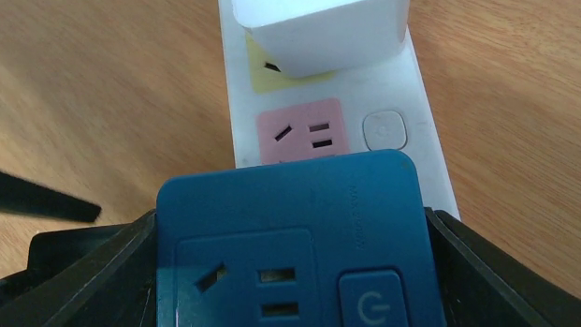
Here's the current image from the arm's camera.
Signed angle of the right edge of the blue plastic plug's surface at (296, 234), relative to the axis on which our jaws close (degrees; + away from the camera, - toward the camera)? -9
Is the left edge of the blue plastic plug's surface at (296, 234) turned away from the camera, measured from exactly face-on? yes
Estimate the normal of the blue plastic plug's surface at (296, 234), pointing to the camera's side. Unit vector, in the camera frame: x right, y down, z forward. [-0.17, -0.10, -0.98]
